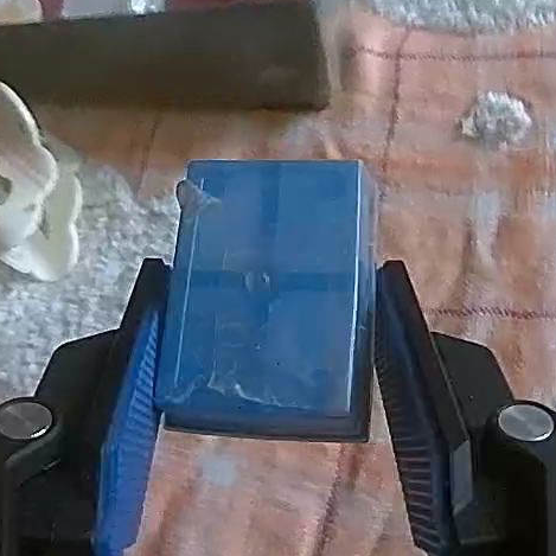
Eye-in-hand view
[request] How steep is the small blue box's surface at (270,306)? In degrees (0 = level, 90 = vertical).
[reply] 10 degrees
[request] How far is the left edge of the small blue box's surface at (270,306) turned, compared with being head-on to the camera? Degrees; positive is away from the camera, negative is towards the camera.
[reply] 7
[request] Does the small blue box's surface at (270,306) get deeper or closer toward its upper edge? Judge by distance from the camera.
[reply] deeper
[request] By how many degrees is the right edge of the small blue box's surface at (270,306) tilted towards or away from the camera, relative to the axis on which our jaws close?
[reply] 7 degrees towards
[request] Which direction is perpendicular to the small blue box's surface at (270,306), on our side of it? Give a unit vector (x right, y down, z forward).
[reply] [-0.10, -0.31, -0.94]
